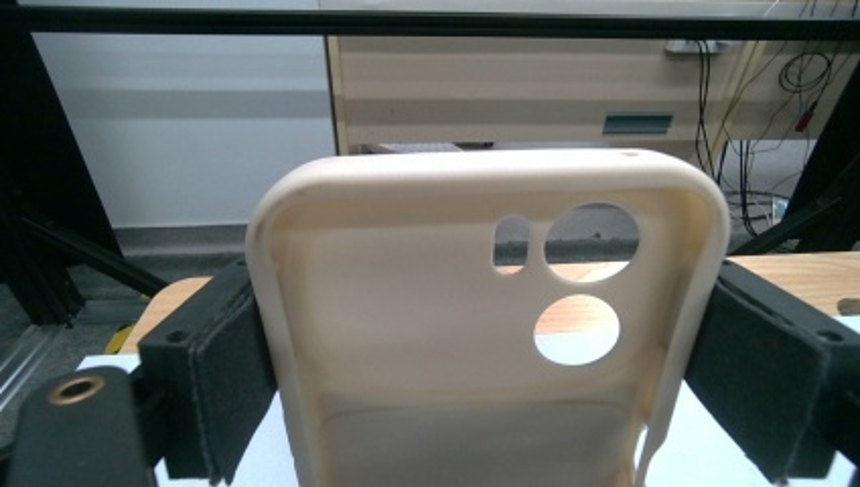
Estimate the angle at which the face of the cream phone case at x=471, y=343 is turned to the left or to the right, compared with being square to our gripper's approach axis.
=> 2 degrees right
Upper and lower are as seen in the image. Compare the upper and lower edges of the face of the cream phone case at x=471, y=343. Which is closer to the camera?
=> Upper
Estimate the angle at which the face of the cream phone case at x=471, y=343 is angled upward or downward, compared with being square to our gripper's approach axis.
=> 6 degrees down
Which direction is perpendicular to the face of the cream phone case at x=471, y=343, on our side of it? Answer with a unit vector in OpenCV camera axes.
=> x=0.03, y=0.40, z=-0.92
